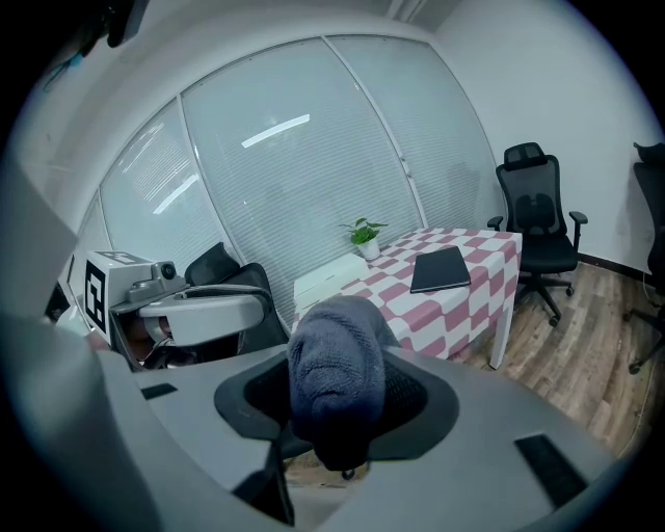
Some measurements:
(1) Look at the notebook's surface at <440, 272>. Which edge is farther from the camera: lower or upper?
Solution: the upper edge
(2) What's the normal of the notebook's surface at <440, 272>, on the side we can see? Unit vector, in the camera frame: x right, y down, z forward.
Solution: (-0.44, -0.86, -0.26)
